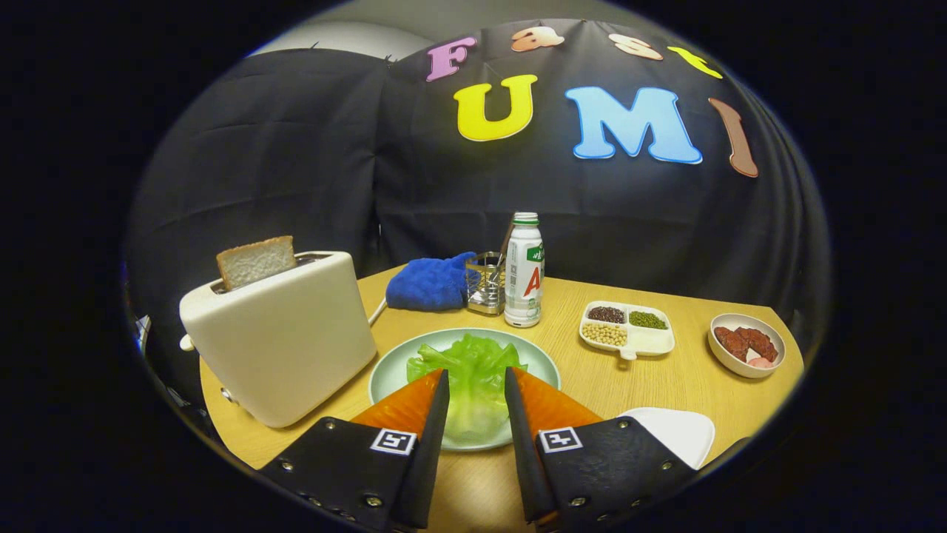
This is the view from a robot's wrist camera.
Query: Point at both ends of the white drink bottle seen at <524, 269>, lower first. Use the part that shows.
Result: <520, 326> and <526, 212>
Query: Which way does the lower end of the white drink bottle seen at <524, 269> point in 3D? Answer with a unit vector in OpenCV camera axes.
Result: x=0.00, y=0.97, z=0.22
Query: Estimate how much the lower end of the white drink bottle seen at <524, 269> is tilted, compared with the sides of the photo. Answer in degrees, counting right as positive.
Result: -3
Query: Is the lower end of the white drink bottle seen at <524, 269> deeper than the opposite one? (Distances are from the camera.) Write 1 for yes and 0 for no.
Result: 1
